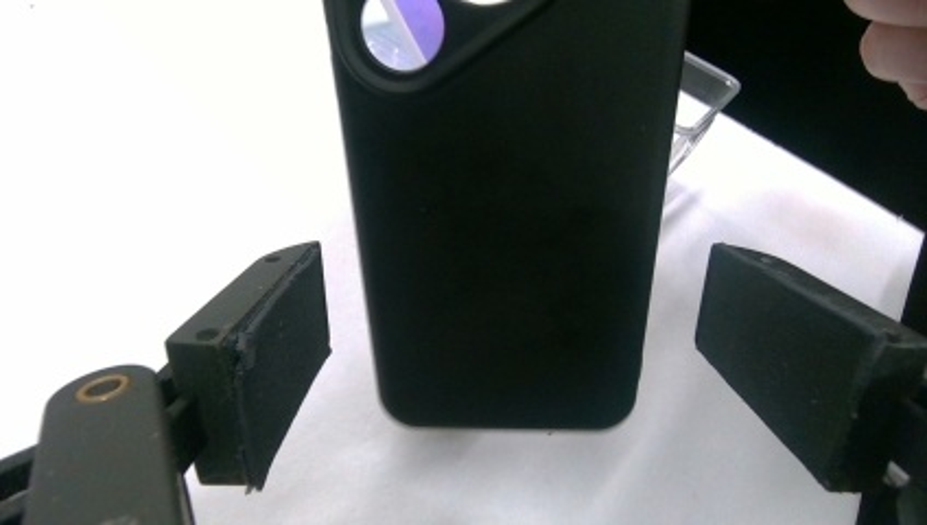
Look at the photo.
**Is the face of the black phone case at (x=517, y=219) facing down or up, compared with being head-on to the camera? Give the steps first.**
Normal (right, down, forward): (-0.03, 0.38, -0.92)
Result: down

